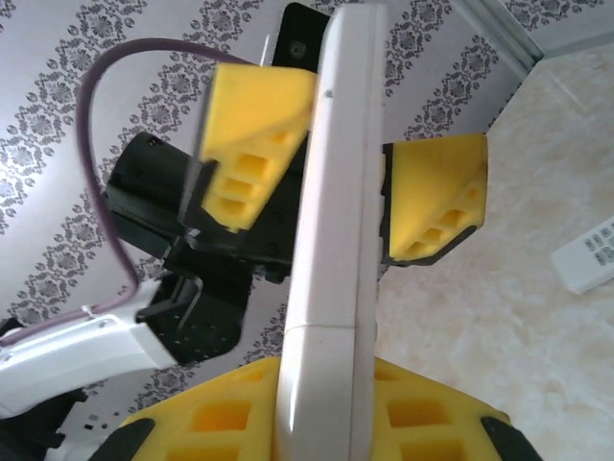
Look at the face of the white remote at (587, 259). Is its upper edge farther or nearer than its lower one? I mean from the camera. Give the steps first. Normal (right, down, forward): [-0.82, -0.49, -0.30]
Result: farther
